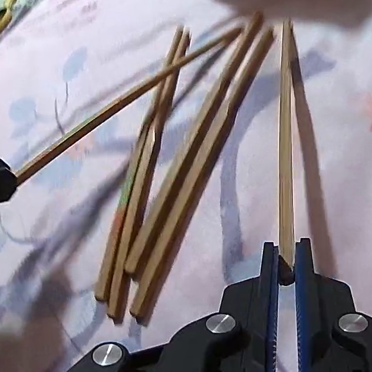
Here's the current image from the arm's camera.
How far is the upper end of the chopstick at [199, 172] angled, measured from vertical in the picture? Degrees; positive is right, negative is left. 25
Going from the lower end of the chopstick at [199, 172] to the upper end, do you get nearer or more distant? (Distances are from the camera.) More distant.
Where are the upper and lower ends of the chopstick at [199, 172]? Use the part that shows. [271, 30] and [136, 317]
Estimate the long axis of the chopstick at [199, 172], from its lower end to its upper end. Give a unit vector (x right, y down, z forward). (0.40, -0.84, 0.37)
